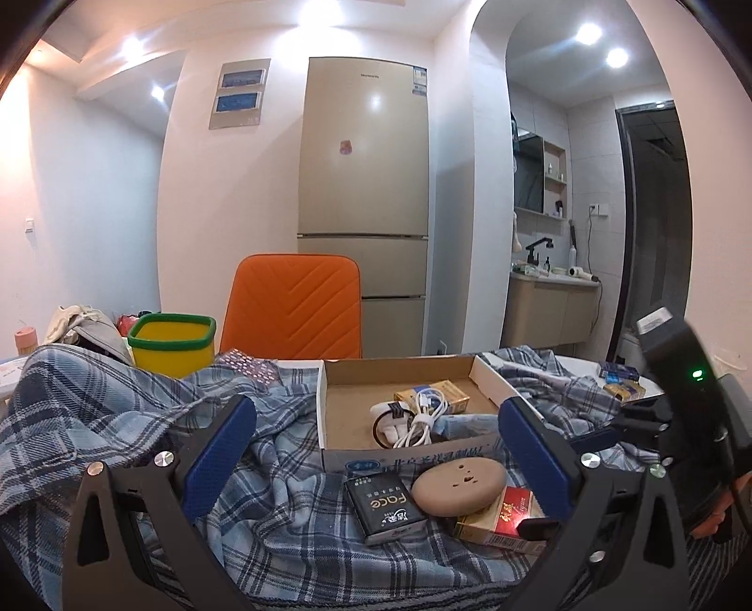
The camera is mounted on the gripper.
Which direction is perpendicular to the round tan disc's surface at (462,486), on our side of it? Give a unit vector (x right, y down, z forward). x=-0.16, y=-0.98, z=0.08
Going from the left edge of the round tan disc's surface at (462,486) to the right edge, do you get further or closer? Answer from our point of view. Closer
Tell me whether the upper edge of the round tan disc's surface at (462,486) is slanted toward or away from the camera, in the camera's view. Away
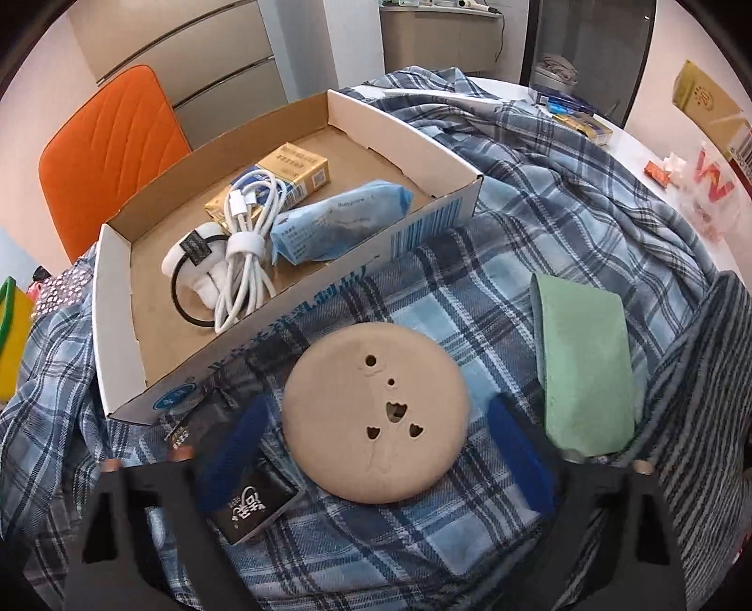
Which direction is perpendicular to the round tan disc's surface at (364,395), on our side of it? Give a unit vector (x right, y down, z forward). x=-0.07, y=-0.46, z=-0.88
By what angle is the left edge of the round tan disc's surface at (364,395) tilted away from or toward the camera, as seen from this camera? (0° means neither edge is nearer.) Away by 7 deg
